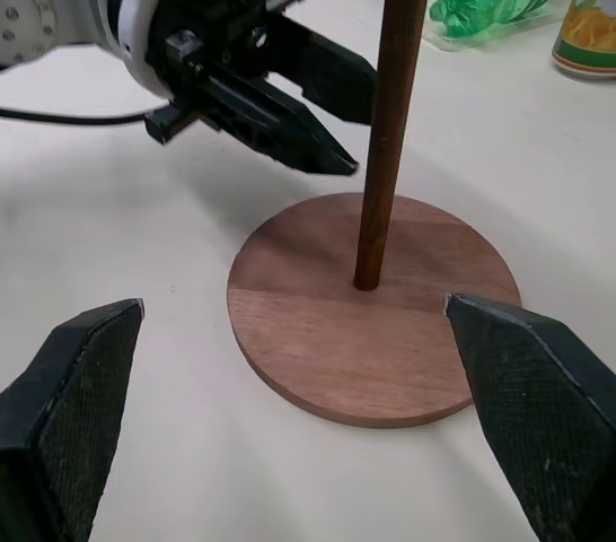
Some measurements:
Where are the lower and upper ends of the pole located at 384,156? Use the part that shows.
364,291 and 407,0
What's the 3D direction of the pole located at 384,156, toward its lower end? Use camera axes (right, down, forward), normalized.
(0.00, 0.66, 0.75)
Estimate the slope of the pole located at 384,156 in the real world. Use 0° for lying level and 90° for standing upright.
89 deg
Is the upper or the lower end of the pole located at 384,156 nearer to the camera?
Upper
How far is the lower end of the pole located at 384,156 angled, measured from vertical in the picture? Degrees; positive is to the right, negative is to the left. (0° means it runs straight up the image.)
-8
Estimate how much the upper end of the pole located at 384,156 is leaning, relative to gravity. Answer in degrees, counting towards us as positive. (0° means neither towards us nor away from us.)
0
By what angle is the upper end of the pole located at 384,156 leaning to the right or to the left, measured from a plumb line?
1 deg right
